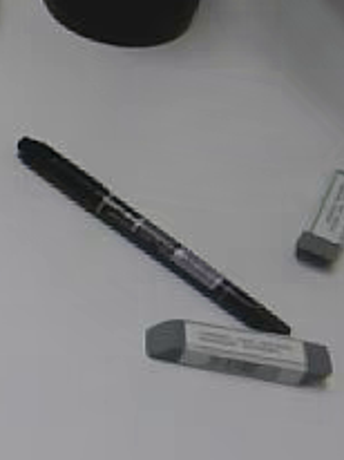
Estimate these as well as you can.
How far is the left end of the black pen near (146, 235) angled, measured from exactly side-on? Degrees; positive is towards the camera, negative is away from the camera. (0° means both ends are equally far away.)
-16

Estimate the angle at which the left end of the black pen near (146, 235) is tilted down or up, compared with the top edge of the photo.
Up by 36 deg

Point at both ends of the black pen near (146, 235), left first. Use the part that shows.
(18, 142) and (284, 336)

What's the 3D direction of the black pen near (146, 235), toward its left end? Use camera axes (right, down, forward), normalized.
[-0.76, -0.60, 0.26]

